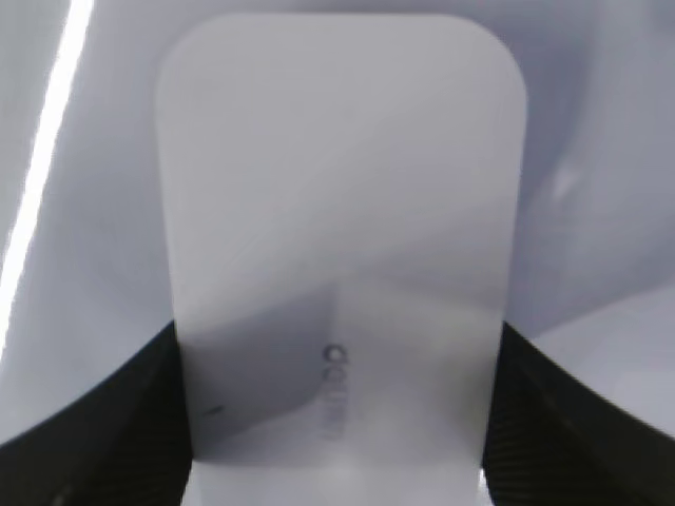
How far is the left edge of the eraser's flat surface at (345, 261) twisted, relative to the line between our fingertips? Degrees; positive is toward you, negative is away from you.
-3
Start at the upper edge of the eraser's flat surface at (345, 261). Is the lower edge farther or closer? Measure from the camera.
farther
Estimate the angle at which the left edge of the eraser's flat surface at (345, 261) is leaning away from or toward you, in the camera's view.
0°
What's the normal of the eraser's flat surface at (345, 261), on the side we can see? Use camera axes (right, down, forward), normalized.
x=-0.02, y=0.35, z=-0.94
